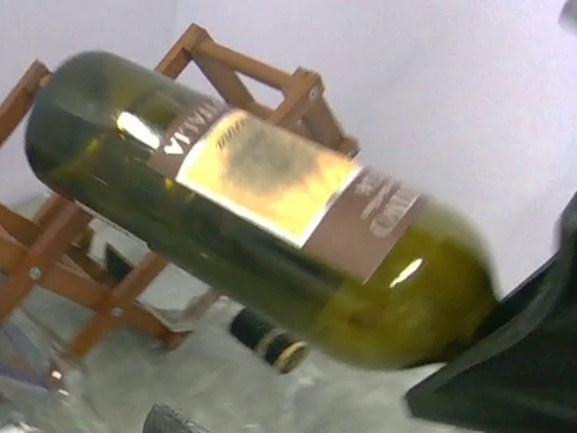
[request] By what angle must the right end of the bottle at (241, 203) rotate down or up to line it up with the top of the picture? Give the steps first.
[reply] Ends: right (477, 336); left (39, 90)
Result: Turn it 29 degrees up
